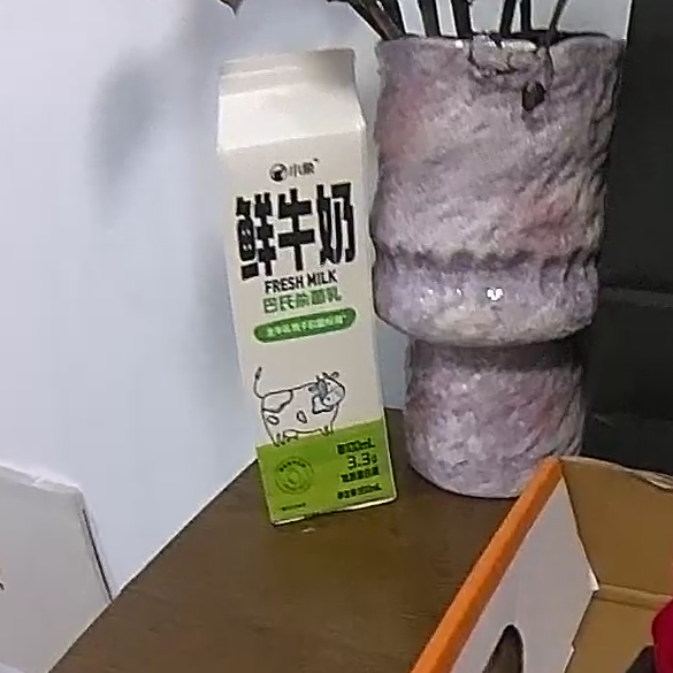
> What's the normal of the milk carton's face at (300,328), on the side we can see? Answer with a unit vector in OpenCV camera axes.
[0.10, 0.33, -0.94]
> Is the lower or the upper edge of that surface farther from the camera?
lower
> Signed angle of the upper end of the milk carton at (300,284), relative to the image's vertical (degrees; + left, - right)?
6
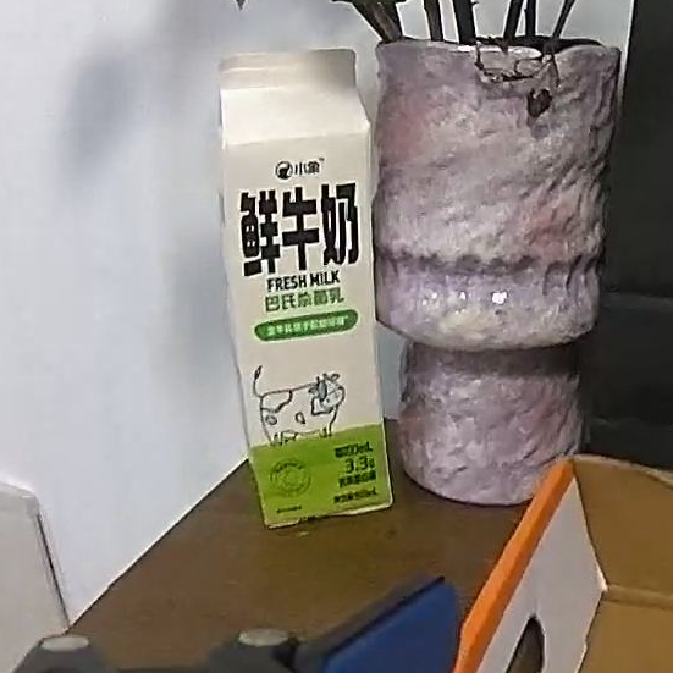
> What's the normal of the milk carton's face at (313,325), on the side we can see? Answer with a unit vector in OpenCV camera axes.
[0.16, 0.31, -0.94]
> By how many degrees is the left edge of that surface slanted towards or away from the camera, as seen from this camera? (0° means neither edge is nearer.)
towards by 8 degrees
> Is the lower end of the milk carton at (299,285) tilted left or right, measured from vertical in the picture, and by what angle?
right by 5 degrees
